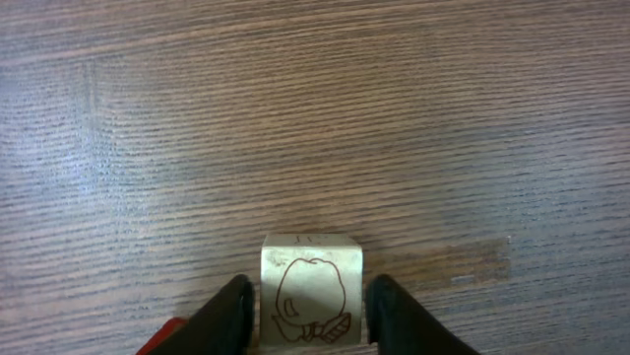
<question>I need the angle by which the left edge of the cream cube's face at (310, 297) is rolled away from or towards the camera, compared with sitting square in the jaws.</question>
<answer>towards by 4 deg</answer>
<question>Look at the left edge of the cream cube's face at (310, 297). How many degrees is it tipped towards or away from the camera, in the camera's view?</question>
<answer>towards by 3 deg</answer>
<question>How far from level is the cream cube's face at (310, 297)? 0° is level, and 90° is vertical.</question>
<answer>0 deg</answer>
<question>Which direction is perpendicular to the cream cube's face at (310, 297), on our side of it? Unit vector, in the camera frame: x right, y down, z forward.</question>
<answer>[0.07, -0.04, -1.00]</answer>
